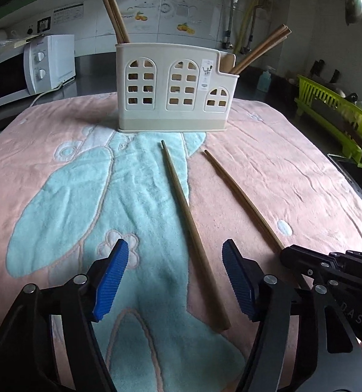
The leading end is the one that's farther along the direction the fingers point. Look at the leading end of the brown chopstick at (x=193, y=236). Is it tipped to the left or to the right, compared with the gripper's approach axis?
Left
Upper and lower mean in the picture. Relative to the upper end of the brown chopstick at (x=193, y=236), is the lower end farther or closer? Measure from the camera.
Closer
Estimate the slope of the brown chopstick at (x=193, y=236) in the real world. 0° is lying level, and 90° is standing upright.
1°
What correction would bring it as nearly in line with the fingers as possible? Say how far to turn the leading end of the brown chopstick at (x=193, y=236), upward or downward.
Turn it 34° down
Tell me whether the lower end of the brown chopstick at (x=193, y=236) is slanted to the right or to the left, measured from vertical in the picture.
Right
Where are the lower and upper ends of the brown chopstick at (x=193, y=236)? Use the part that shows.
(x=223, y=331) and (x=162, y=140)
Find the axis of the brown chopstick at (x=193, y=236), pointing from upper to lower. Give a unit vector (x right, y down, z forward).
[0.24, 0.74, -0.63]
